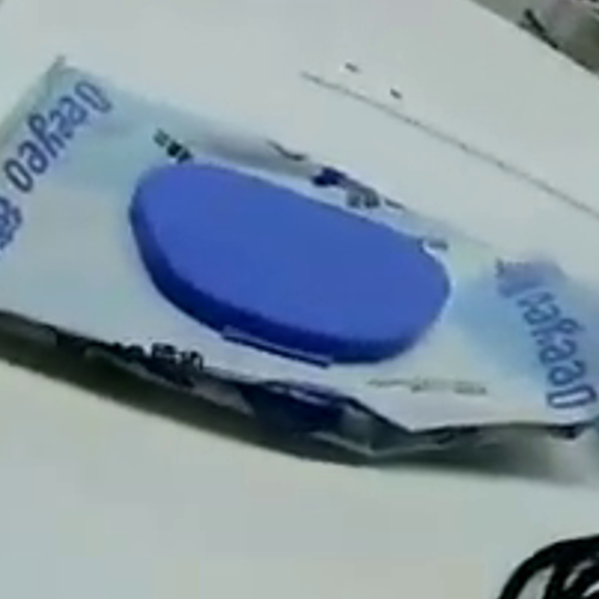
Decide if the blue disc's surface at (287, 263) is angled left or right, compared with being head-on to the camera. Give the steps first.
Normal (right, down, forward): (0.34, -0.71, -0.61)
Result: right

